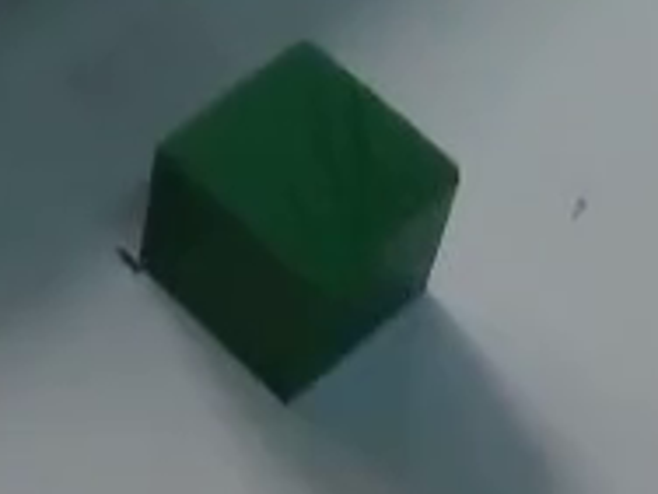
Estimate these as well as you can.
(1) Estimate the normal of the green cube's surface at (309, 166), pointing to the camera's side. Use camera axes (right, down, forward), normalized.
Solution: (0.17, -0.52, -0.84)
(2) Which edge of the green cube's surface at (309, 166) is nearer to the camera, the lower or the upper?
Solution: lower
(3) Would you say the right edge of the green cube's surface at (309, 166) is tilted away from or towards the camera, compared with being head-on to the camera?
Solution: away
